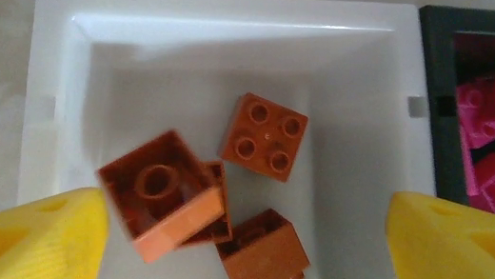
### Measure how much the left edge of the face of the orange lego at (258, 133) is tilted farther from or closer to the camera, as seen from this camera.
closer by 14°

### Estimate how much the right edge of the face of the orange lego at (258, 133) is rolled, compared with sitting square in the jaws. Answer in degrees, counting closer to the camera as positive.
-12

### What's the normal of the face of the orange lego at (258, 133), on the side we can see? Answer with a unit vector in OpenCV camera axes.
x=0.21, y=0.03, z=-0.98

